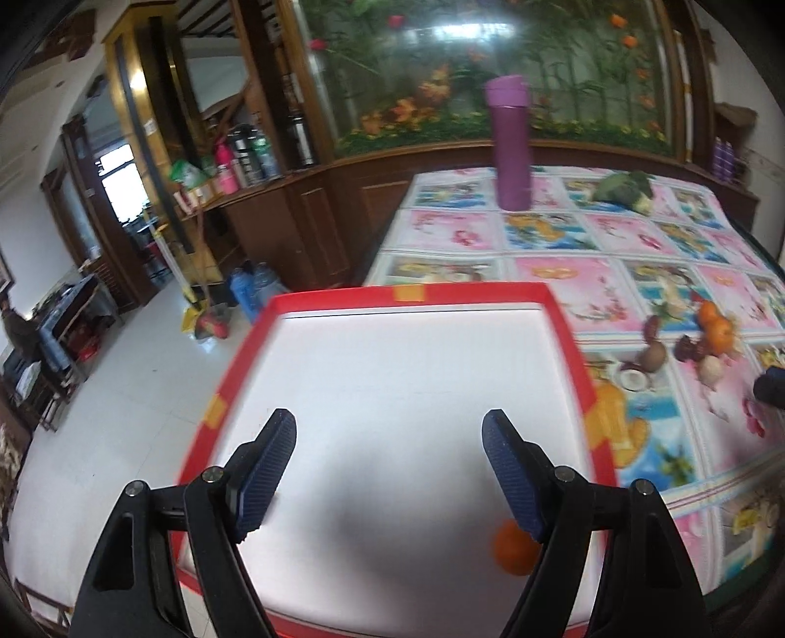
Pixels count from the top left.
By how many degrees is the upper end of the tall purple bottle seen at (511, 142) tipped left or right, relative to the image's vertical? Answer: 6° left
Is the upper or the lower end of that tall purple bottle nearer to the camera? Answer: the upper end
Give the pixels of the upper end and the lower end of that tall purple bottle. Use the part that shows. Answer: (501, 75) and (516, 211)
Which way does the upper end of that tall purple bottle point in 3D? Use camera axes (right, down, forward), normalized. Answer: x=-0.22, y=-0.73, z=-0.65
